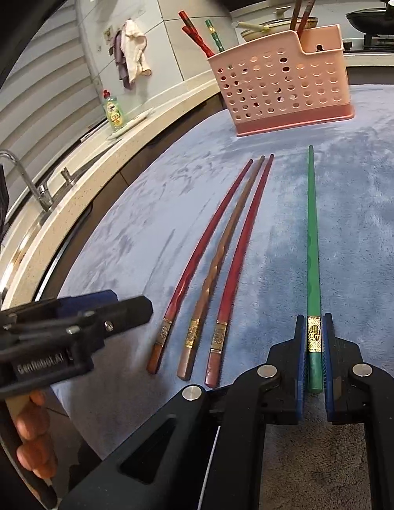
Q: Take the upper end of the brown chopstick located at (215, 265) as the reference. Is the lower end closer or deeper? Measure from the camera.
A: Closer.
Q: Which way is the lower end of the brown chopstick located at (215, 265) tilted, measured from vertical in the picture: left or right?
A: Left.
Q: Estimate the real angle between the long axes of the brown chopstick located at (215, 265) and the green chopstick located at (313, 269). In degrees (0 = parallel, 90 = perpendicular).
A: 5°.
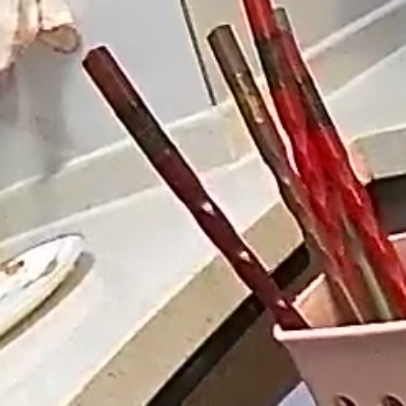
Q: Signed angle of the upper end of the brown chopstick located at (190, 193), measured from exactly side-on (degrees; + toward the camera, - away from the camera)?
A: 5
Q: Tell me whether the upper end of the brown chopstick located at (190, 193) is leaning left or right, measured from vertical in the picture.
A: Left.
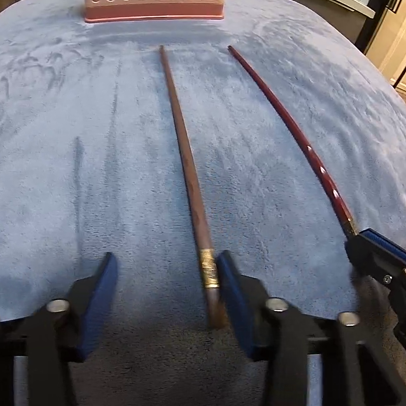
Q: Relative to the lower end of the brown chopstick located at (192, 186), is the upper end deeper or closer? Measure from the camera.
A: Deeper.
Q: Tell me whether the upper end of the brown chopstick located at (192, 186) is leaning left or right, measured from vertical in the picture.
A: Left.
